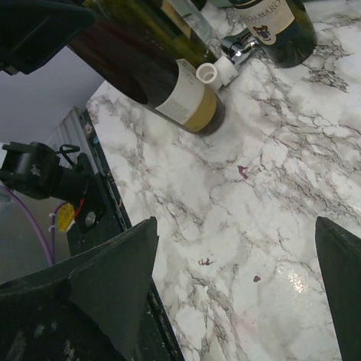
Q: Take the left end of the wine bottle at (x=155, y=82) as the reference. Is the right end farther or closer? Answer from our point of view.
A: farther
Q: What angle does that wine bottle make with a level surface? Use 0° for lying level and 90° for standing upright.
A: 85°
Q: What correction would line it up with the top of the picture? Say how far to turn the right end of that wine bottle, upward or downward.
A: turn it 34° up
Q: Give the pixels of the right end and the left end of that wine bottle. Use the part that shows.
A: (x=219, y=126) and (x=77, y=29)
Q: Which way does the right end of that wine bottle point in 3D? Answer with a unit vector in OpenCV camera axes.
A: x=0.73, y=0.31, z=0.61
